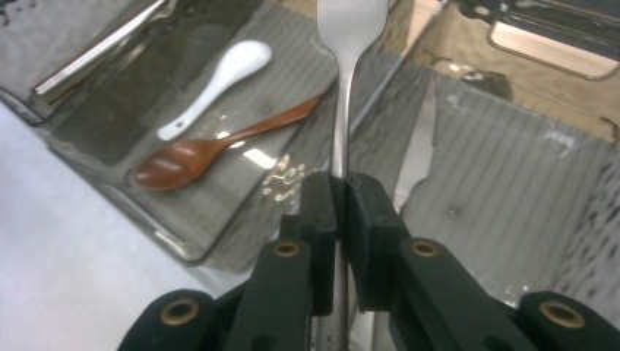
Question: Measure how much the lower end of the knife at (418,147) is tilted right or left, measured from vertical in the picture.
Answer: 16 degrees left

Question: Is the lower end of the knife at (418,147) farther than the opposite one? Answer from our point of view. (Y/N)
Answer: N

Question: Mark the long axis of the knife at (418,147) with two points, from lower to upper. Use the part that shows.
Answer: (400,212) and (438,79)

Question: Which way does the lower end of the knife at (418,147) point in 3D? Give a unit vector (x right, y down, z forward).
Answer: [-0.35, 0.89, -0.30]

